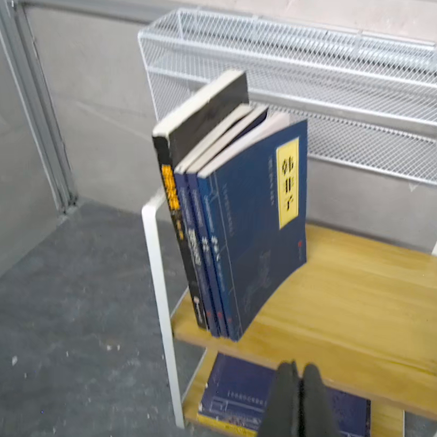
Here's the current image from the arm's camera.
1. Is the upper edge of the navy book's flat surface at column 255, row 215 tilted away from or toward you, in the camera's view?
toward
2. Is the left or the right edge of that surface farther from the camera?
the right edge
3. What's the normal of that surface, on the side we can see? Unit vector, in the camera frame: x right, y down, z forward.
x=0.70, y=0.36, z=-0.61
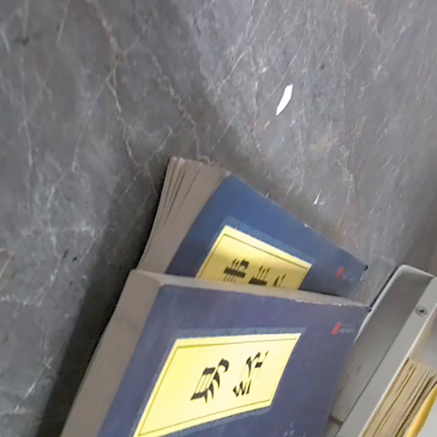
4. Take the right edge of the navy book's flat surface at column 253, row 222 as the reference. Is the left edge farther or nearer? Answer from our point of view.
nearer
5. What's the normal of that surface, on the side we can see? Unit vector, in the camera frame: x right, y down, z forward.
x=0.78, y=0.43, z=-0.46
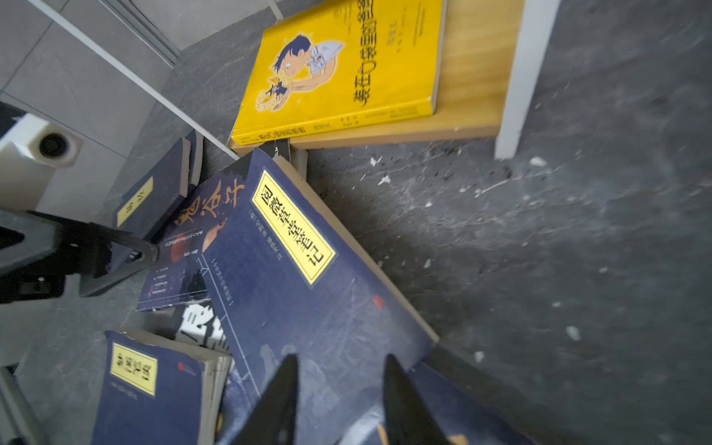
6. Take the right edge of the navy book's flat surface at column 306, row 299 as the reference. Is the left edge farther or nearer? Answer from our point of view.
farther
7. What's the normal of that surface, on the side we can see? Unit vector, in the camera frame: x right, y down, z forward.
x=-0.44, y=-0.17, z=-0.88
